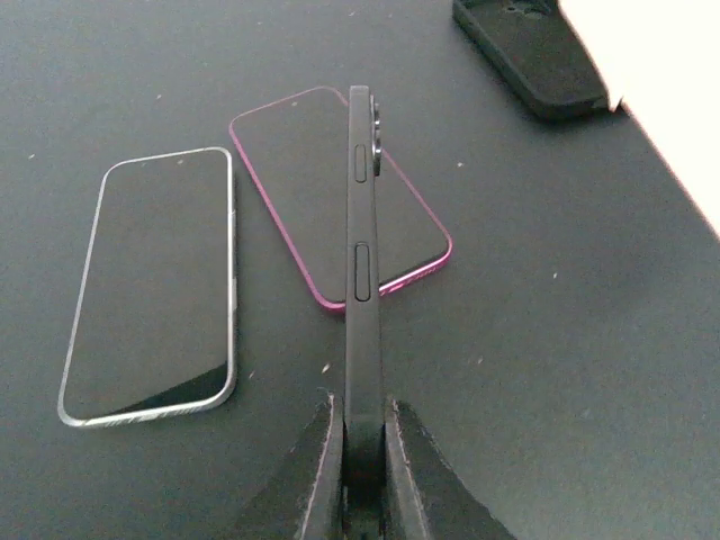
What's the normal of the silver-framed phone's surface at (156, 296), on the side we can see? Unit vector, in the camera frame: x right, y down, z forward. [-0.04, -0.53, -0.85]
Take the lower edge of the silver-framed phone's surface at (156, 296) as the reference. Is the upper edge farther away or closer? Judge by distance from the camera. Farther away
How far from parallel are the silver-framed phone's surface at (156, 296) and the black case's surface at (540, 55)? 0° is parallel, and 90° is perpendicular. 2 deg
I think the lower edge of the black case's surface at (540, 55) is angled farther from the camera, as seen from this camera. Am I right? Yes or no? No
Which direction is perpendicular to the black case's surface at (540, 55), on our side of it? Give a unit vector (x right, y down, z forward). [-0.03, -0.56, -0.83]
